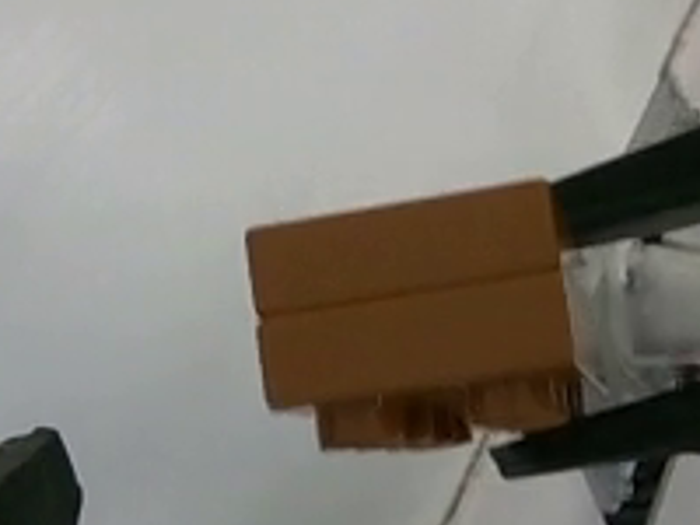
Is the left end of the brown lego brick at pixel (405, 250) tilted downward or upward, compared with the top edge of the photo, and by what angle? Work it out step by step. Ends: left (250, 274); right (559, 227)
Result: 8° downward.
